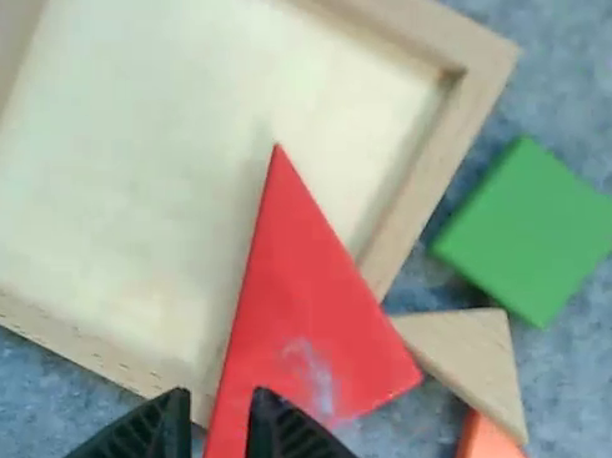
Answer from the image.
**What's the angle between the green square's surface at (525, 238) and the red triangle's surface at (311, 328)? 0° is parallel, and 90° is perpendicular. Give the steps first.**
Normal (right, down, forward): [0.06, 0.05, -1.00]
Other normal: [0.07, 0.11, -0.99]
Result: 4°.

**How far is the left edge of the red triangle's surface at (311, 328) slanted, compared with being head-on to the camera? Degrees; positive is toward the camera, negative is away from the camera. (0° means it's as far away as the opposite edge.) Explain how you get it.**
Normal (right, down, forward): [0.07, 0.11, -0.99]
Result: 4

